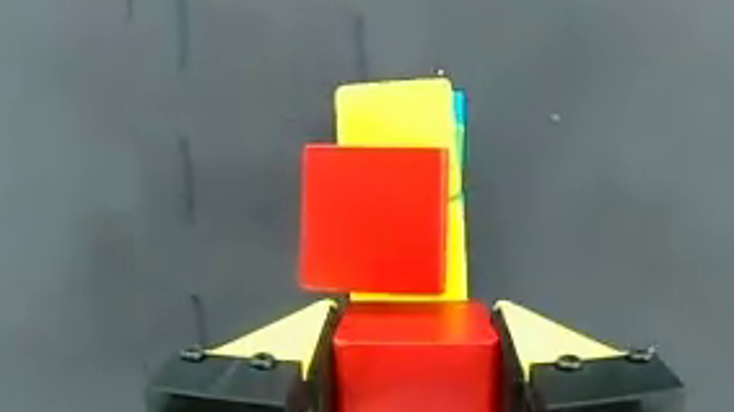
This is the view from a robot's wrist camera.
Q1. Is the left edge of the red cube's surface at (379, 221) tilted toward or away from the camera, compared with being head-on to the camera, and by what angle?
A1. away by 5°

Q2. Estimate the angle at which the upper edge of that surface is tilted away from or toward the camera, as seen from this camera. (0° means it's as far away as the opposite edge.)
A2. toward by 5°

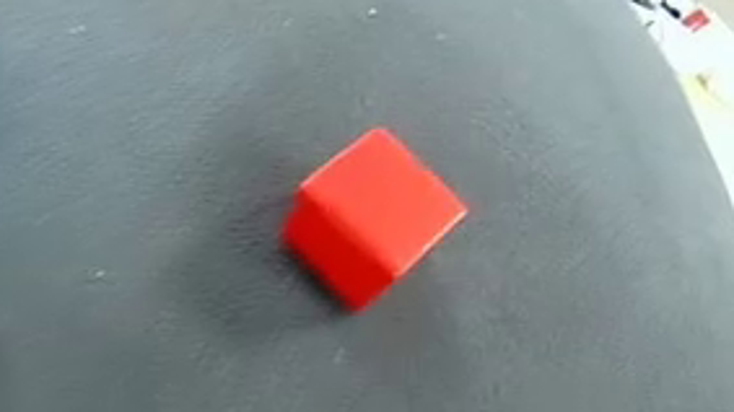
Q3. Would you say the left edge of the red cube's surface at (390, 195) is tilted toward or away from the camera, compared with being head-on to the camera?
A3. toward

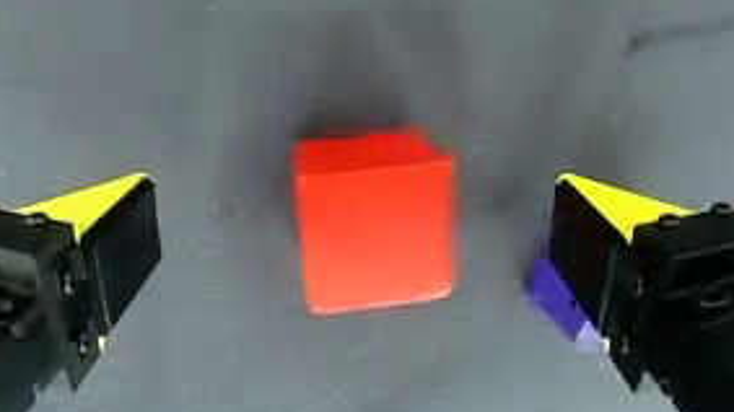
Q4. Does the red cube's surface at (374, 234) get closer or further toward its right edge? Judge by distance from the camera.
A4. further

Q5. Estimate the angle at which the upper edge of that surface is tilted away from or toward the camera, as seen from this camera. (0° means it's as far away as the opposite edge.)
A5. toward by 24°

